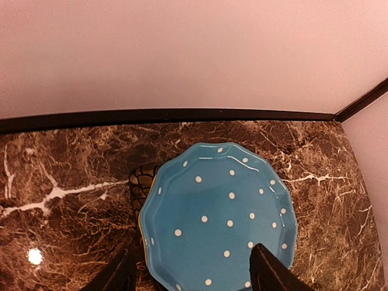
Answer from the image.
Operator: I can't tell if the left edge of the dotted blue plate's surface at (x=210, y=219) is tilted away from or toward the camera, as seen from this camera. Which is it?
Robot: Toward the camera
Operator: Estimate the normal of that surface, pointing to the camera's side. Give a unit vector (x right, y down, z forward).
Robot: x=0.37, y=-0.40, z=-0.84
